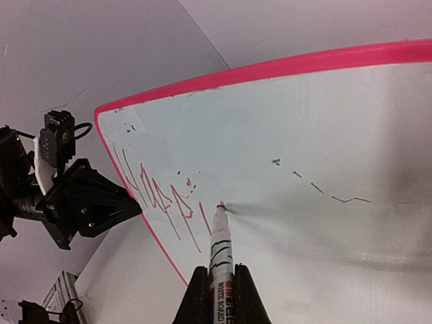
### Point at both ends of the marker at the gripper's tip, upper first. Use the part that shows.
x=221, y=205 and x=221, y=323

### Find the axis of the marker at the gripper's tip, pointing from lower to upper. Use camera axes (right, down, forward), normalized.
x=0.02, y=-0.24, z=0.97

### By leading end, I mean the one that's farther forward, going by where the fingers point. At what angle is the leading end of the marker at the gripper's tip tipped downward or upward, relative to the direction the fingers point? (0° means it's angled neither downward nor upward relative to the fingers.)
17° down.

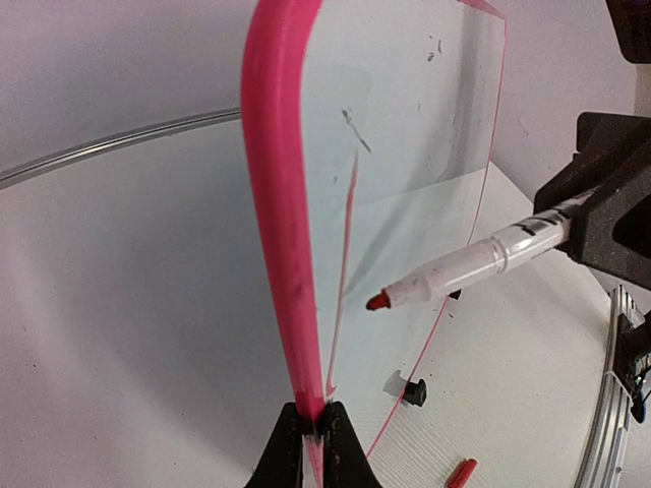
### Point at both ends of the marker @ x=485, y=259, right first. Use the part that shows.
x=600, y=201 and x=367, y=309

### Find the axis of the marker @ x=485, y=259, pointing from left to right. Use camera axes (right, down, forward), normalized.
x=0.94, y=-0.33, z=0.11

